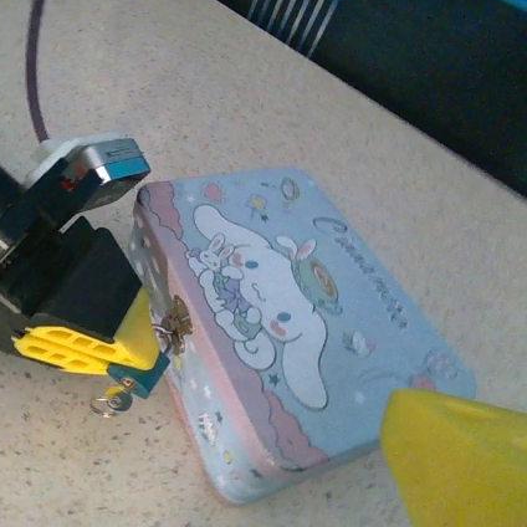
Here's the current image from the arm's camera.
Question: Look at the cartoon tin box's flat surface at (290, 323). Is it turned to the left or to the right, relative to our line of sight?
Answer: Right.

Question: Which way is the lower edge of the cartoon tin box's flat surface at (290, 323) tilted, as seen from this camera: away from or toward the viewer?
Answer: Toward.

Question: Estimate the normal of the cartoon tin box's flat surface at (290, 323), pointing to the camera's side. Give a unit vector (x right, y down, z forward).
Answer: (0.36, -0.61, -0.70)

